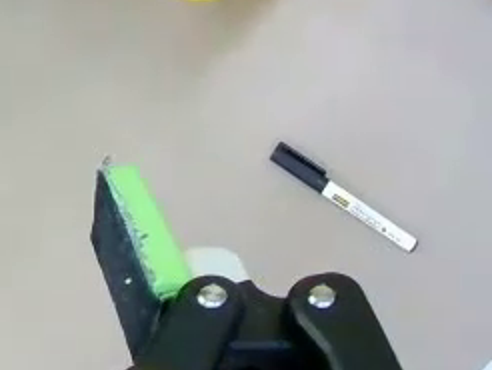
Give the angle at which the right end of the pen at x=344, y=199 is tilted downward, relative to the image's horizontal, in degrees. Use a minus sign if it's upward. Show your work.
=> Ends: right x=413, y=248; left x=274, y=149
Result: 35
